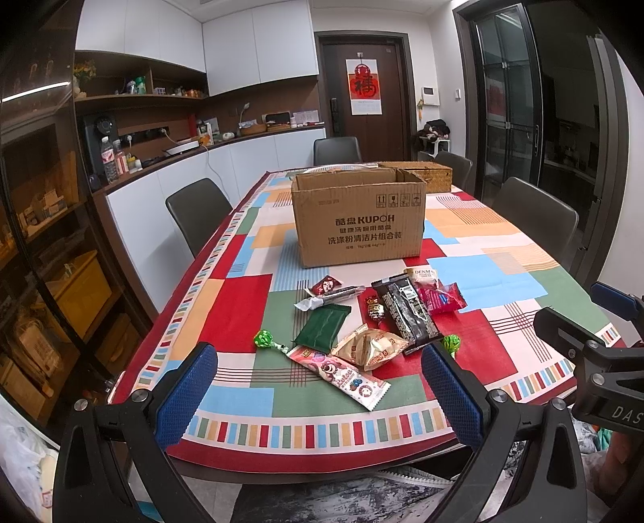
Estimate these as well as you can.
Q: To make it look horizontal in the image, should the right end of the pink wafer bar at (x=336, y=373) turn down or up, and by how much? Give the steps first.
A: Ends: right (x=383, y=398); left (x=291, y=346)
Result: Turn it up by 29 deg.
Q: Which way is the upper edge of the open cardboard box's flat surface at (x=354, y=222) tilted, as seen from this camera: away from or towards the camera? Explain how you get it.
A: Normal (right, down, forward): (0.04, 0.54, -0.84)
Result: Towards.
